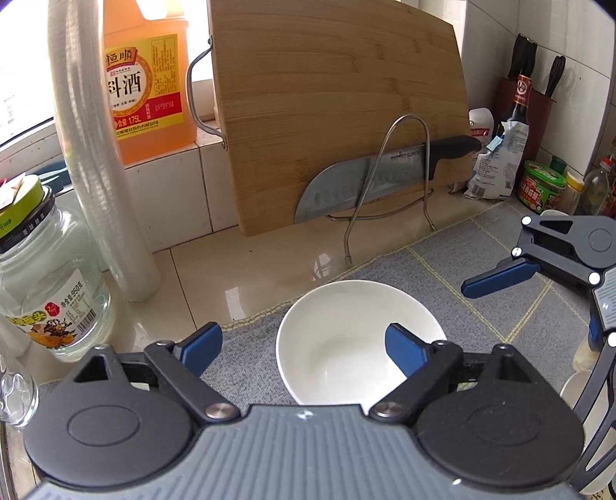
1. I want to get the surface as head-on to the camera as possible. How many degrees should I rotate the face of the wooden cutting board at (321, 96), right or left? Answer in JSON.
{"turn": "left", "degrees": 33}
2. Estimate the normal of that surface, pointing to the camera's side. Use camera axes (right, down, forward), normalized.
(0.49, 0.24, -0.84)
